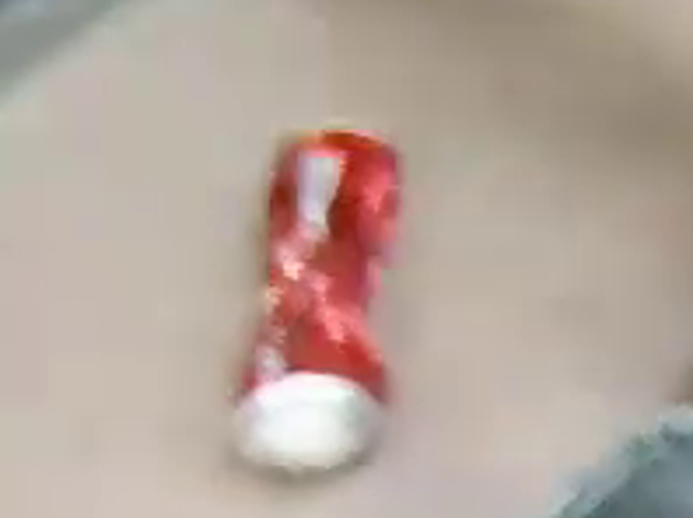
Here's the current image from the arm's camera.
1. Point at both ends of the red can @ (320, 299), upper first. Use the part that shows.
(342, 130) and (307, 470)
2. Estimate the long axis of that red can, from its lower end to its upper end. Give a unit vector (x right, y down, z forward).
(0.04, -0.76, 0.64)
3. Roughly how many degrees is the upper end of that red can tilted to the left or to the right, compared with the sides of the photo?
right by 6 degrees
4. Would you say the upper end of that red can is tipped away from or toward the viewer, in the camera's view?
away
